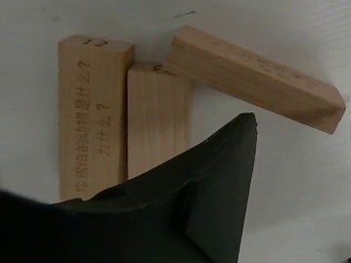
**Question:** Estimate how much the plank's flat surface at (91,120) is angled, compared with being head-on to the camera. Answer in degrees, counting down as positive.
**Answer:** 27

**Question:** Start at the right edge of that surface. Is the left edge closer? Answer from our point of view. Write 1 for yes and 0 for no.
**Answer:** 0

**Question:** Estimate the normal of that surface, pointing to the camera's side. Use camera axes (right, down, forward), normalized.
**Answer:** x=-0.21, y=0.45, z=-0.87

